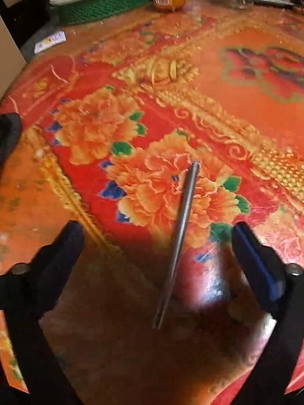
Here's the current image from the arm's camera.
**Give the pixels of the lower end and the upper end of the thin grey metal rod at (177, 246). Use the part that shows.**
(157, 329) and (194, 161)

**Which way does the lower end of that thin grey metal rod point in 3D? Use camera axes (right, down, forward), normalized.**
(-0.24, 0.93, -0.29)

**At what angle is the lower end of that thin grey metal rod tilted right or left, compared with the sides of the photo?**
left by 12°

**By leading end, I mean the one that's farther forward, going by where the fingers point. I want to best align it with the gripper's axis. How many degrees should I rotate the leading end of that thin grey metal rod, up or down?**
turn it down by 47°

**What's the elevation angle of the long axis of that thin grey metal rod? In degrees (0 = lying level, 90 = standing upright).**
2°

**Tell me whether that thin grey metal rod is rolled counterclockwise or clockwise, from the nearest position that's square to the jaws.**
clockwise

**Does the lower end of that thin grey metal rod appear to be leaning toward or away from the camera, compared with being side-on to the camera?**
toward the camera

